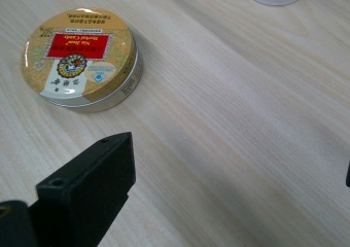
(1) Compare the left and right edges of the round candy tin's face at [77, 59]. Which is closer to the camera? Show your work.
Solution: Normal (right, down, forward): [-0.20, -0.34, -0.92]
Result: Right.
